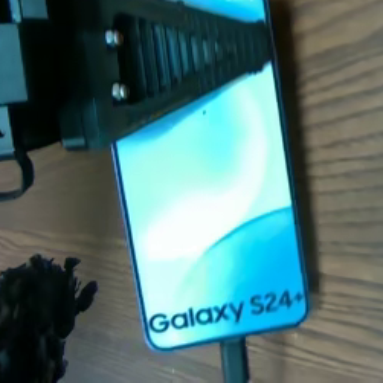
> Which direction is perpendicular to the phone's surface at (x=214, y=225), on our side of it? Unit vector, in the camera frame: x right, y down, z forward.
x=-0.25, y=0.17, z=-0.95
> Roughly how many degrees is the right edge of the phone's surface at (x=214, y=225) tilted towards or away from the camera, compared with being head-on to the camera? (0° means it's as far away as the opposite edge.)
12 degrees towards
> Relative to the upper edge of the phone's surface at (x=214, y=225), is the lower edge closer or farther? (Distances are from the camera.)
farther
